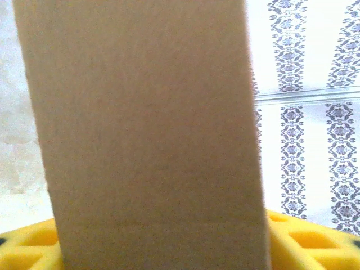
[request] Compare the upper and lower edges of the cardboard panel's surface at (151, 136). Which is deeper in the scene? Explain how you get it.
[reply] Normal (right, down, forward): x=-0.04, y=0.13, z=-0.99
Result: lower
